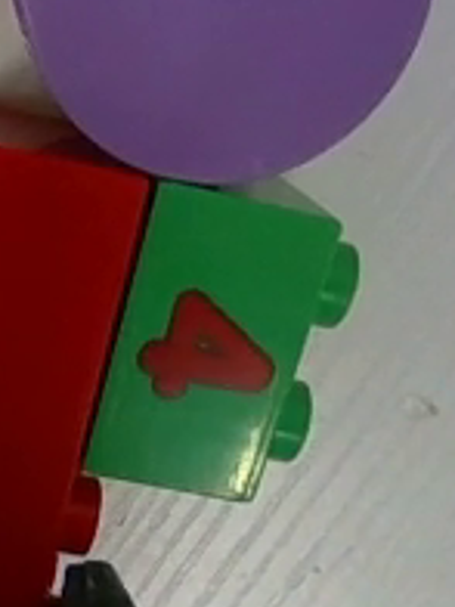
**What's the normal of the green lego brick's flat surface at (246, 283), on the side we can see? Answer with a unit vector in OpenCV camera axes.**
(0.20, 0.23, -0.95)

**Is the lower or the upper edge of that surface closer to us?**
The upper edge

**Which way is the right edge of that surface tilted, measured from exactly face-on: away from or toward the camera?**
Away from the camera

